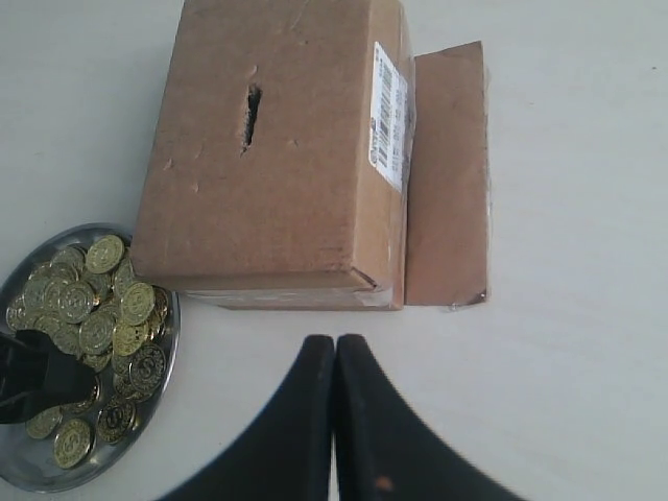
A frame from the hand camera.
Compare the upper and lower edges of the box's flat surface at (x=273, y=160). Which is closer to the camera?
the lower edge
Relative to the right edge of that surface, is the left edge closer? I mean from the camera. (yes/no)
no
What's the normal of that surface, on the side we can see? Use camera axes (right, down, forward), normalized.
x=-0.35, y=-0.30, z=-0.88
